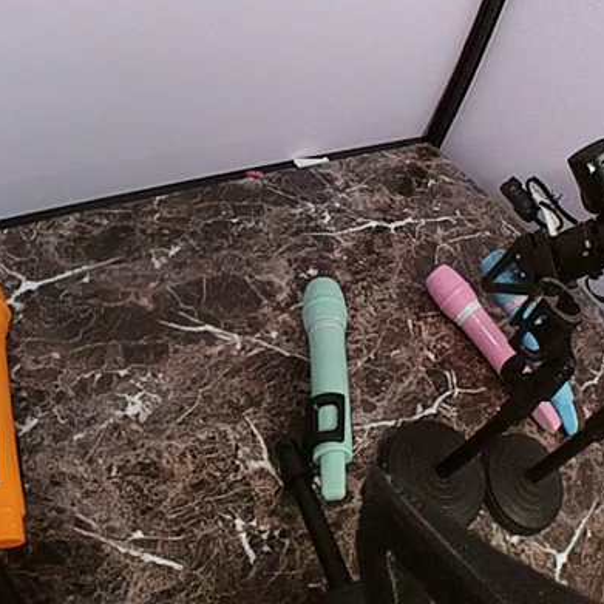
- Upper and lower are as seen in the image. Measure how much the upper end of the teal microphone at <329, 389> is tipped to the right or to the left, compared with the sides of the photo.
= left by 3°
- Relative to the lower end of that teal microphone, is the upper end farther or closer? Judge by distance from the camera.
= farther
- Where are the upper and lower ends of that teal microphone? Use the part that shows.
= <321, 278> and <331, 500>
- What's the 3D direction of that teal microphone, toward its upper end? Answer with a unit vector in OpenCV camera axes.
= (-0.04, -0.70, 0.71)
